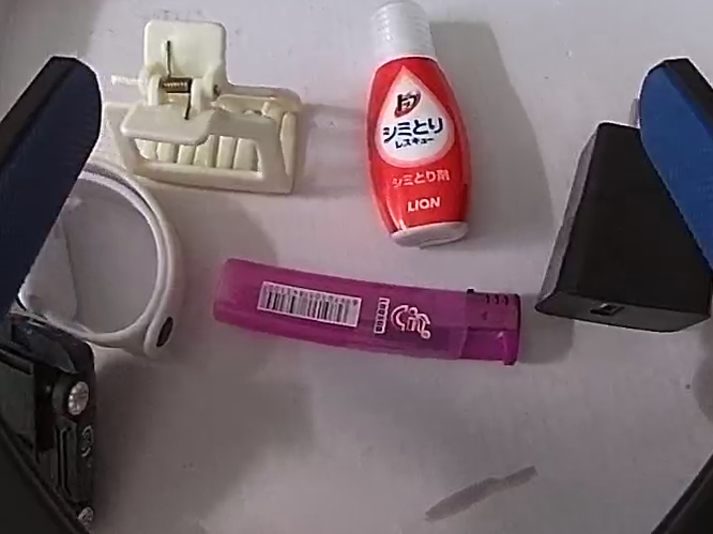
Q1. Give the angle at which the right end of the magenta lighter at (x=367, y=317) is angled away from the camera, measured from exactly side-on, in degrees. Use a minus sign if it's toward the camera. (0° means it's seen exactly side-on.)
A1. -4

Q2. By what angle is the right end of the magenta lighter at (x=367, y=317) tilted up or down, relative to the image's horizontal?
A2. down by 8 degrees

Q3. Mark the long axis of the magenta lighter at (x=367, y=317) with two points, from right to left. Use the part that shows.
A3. (x=520, y=332) and (x=216, y=287)

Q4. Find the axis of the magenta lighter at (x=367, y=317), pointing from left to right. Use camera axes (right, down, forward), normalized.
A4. [0.98, 0.16, -0.10]

